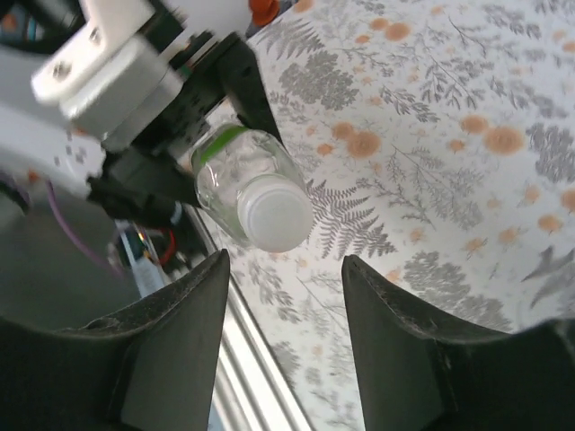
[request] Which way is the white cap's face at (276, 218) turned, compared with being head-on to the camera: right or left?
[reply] Right
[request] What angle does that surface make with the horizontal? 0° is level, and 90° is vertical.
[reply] 48°
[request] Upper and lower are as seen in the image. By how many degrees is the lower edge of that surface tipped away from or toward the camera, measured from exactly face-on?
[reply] Away from the camera by 11°
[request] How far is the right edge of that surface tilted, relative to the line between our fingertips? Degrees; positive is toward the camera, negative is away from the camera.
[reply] -12
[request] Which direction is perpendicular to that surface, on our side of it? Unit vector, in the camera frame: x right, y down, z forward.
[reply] x=0.20, y=0.18, z=-0.96
